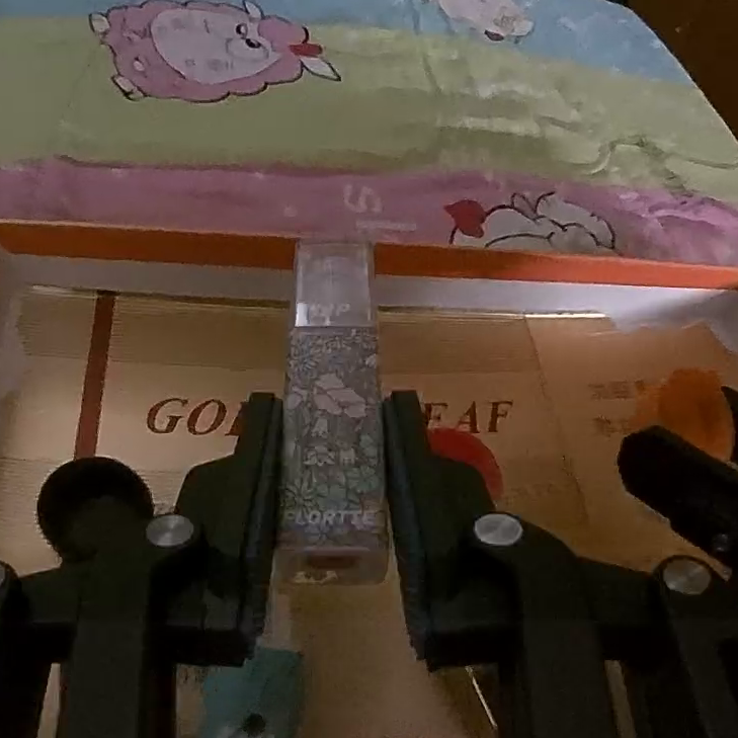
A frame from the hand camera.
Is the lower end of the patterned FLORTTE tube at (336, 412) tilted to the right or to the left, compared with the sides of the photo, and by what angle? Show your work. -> Ends: lower (334, 584); upper (338, 239)
Result: To the left by 1°.
